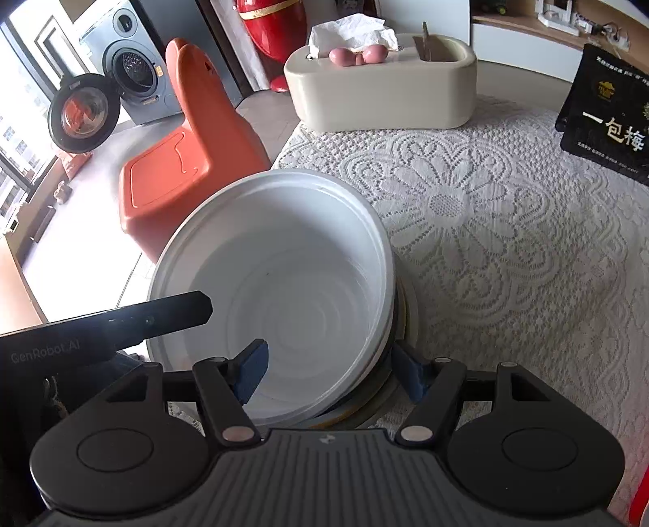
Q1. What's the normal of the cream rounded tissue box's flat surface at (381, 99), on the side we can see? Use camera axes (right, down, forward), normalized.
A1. (-0.14, 0.91, -0.39)

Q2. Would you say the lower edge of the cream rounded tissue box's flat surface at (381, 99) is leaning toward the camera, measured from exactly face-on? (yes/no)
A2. No.

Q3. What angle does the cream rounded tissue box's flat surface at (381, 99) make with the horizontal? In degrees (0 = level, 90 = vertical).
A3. 87°.

